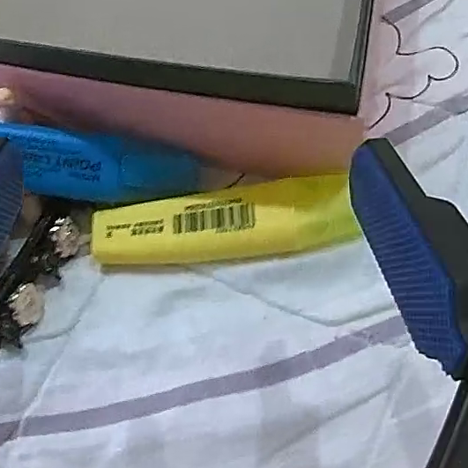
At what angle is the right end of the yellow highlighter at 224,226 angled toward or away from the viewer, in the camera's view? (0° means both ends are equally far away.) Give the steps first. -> Ends: right 355,202; left 90,241
Axis, left to right (right, down, forward): (0.98, -0.14, -0.16)
Result: Toward the viewer by 11°
